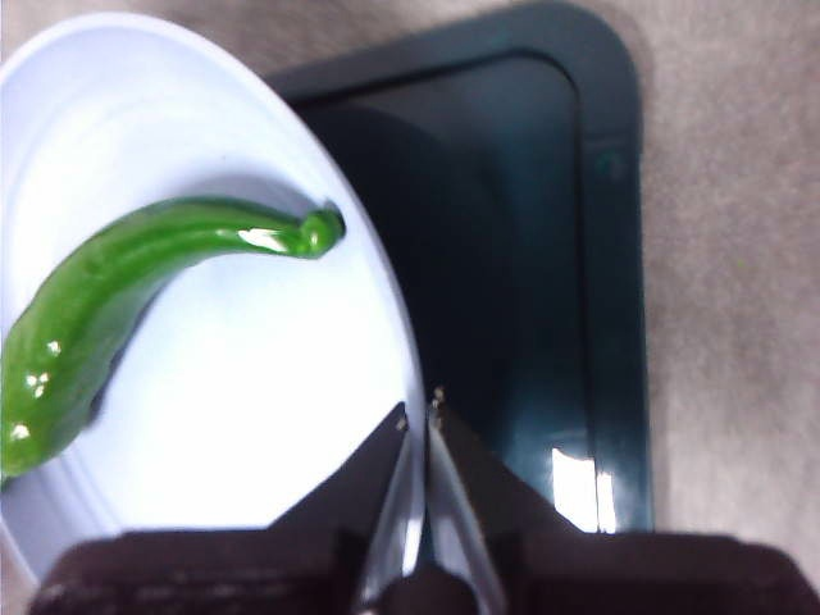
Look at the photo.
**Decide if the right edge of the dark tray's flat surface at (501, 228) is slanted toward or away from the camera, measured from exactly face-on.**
toward

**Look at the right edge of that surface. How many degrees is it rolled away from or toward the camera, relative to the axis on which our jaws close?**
toward by 28°

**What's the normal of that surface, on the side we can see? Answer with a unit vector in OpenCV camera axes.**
(-0.48, 0.08, -0.87)

